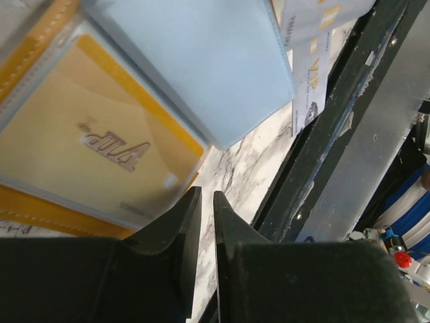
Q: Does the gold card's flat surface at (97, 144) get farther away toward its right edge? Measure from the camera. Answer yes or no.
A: Yes
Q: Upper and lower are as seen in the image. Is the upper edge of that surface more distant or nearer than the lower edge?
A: Nearer
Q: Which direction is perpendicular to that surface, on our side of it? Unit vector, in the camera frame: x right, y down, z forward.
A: [0.66, 0.42, -0.63]
